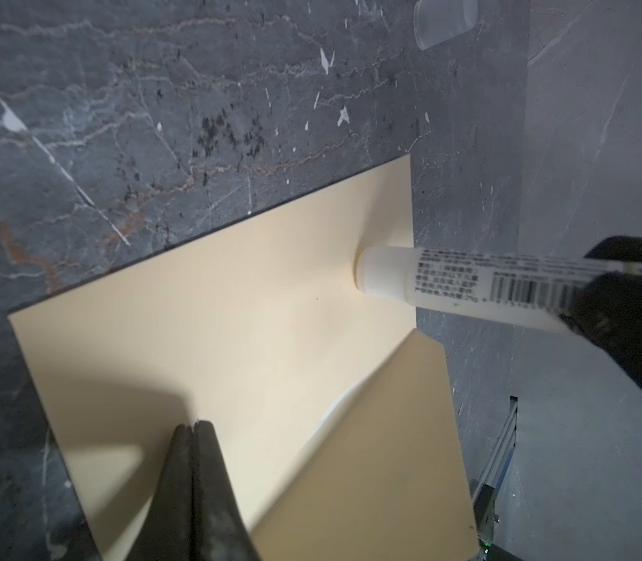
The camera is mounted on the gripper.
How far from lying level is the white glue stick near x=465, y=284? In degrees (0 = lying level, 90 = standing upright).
83°.
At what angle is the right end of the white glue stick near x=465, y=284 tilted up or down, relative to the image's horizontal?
Down by 8°.
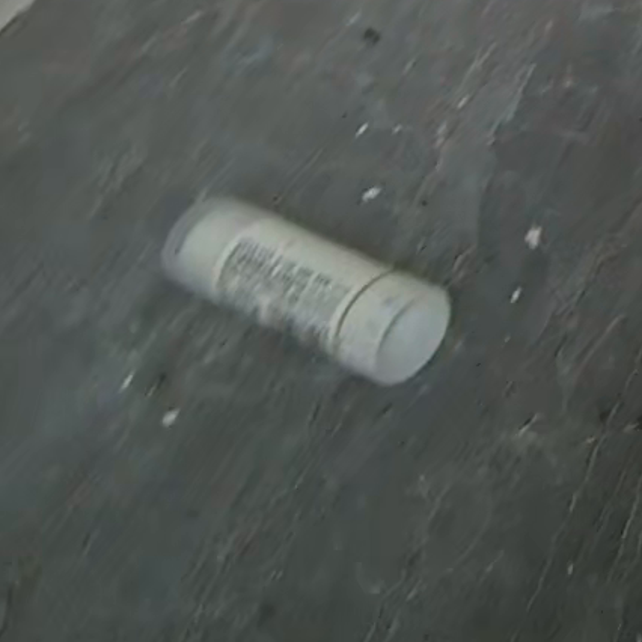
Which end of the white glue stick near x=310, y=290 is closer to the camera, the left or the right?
The right end.
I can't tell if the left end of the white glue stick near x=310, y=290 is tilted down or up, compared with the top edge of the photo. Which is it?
Up.
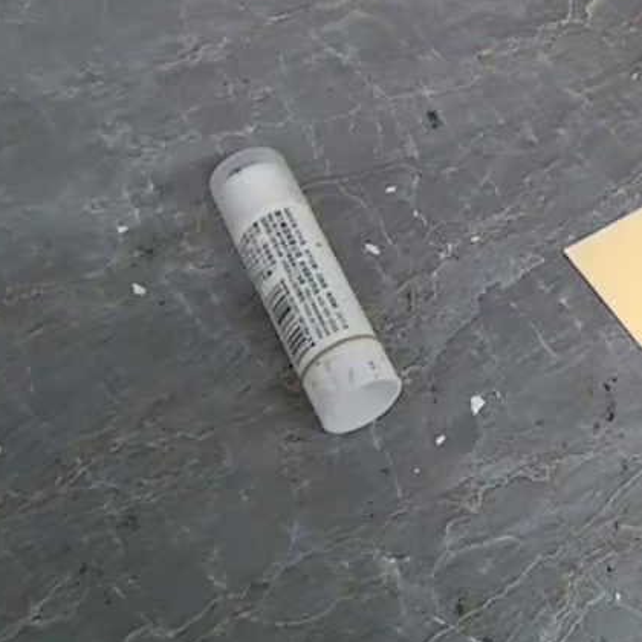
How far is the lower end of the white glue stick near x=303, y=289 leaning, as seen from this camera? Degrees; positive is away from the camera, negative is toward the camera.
-33
